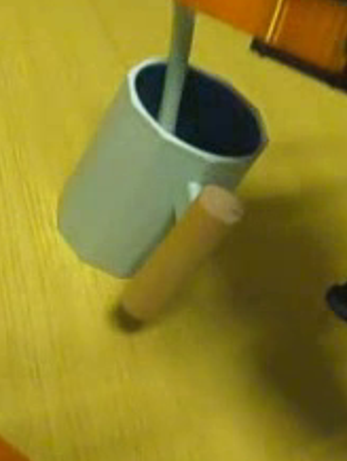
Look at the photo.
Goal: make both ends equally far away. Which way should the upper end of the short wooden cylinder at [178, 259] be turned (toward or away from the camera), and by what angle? Turn it 44° away from the camera.
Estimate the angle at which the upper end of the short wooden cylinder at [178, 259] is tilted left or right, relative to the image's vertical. 39° right.
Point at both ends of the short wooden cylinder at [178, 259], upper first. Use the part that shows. [230, 190] and [123, 324]
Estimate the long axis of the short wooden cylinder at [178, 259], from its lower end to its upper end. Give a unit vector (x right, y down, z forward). [0.41, -0.63, -0.66]
